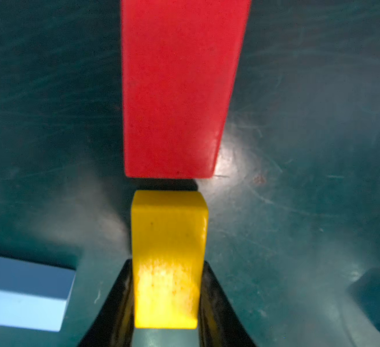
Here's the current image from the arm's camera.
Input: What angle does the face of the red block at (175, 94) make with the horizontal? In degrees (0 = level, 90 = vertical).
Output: 2 deg.
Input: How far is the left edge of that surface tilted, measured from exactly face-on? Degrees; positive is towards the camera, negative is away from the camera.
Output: 7
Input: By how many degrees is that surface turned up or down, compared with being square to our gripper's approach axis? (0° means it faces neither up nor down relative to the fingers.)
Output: 0 deg.
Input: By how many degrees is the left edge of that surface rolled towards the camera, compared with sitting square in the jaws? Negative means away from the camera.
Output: 2
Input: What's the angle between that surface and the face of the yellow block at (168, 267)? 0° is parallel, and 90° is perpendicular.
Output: 12 deg.
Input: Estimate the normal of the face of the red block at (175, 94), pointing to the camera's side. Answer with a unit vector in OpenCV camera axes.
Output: x=0.18, y=0.47, z=-0.86
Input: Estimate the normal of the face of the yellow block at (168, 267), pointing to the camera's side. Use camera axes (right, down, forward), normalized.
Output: x=0.20, y=0.28, z=-0.94
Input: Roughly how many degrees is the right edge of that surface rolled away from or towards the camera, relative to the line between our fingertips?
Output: Away by 3 deg.
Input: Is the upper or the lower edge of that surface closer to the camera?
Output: Upper.
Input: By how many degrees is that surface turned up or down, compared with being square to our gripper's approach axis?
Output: Up by 11 deg.
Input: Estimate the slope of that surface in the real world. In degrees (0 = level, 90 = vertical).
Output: 12 deg.
